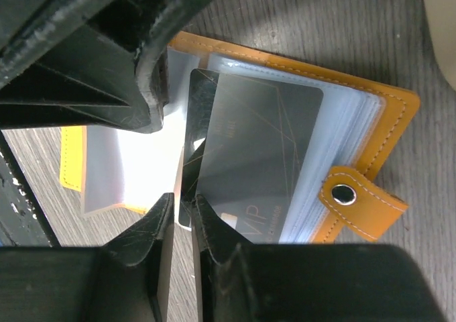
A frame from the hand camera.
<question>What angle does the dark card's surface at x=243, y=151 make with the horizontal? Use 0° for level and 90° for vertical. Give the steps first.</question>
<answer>Normal (right, down, forward): x=-0.22, y=0.35, z=-0.91
Up: x=-0.19, y=0.41, z=-0.89
Result: 4°</answer>
